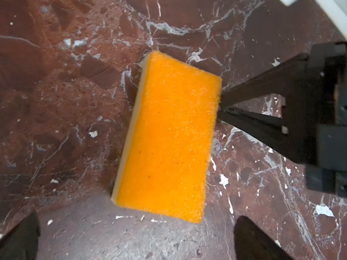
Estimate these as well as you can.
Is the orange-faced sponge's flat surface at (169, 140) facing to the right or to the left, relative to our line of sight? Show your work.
Normal (right, down, forward): [0.44, -0.07, -0.89]
Result: Right
